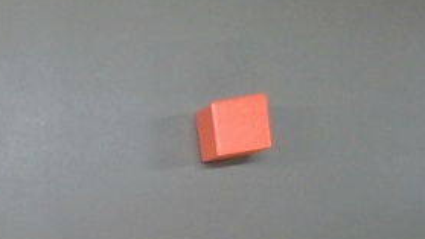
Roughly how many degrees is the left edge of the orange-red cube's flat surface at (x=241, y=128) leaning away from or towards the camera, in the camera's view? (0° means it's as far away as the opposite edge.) 15 degrees towards
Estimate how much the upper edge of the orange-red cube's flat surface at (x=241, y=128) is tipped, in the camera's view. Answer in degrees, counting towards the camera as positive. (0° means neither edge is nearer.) -7
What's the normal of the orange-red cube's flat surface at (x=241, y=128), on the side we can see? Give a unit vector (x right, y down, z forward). x=0.22, y=-0.14, z=-0.97
